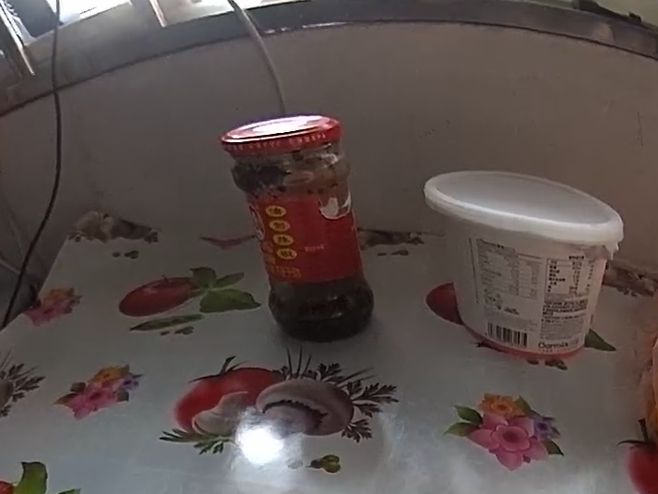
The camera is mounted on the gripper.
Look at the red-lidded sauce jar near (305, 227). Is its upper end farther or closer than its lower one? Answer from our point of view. Closer
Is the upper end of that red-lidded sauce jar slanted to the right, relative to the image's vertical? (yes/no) No
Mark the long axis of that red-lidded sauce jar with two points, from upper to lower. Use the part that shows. (272, 118) and (330, 340)
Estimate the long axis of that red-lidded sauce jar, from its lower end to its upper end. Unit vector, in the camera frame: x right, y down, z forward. (-0.16, -0.92, -0.36)
